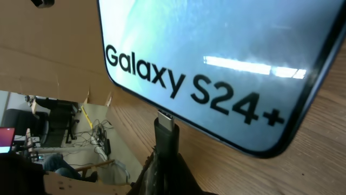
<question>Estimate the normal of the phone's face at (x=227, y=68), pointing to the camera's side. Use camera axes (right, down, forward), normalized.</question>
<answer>x=-0.62, y=0.29, z=-0.73</answer>
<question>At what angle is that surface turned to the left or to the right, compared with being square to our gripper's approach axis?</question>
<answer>38 degrees left</answer>
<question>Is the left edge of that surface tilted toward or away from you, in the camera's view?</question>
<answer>Away</answer>
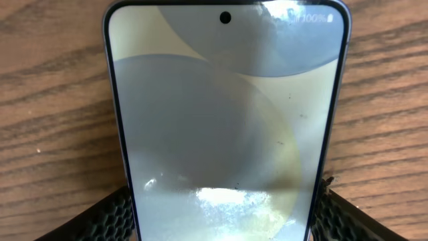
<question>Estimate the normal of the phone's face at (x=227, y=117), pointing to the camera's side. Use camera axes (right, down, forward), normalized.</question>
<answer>x=0.00, y=0.37, z=-0.93</answer>
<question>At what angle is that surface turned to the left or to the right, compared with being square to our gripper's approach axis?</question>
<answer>0 degrees</answer>
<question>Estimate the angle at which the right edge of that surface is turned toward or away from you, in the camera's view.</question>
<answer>3 degrees away</answer>
